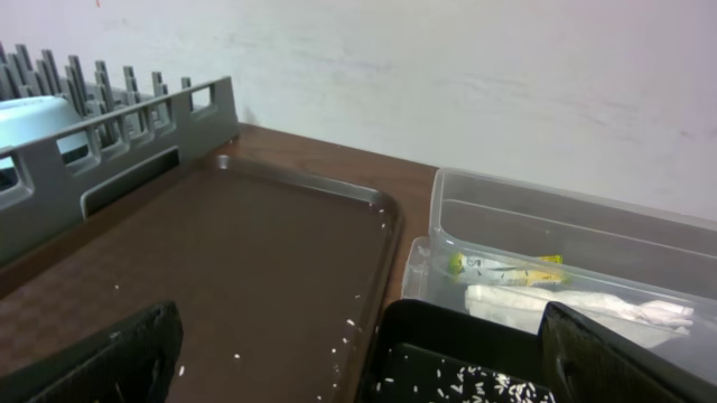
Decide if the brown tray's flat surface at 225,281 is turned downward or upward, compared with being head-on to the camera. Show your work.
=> Normal (right, down, forward): [0.13, -0.85, -0.51]
Result: up
